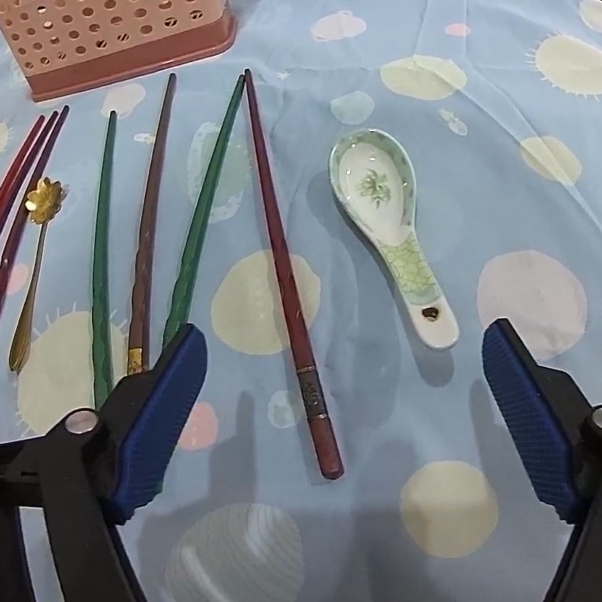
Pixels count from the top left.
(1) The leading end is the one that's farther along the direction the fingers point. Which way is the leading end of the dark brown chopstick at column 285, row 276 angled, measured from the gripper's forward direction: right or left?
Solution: left
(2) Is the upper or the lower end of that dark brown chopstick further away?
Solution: upper
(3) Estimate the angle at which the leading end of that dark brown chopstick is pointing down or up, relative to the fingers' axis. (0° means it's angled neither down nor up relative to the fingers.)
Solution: up by 36°
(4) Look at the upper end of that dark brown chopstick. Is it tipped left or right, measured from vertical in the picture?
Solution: left
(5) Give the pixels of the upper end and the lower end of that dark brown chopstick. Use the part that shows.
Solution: column 247, row 70 and column 333, row 479
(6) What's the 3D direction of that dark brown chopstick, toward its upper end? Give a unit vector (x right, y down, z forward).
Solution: (-0.19, -0.85, 0.49)
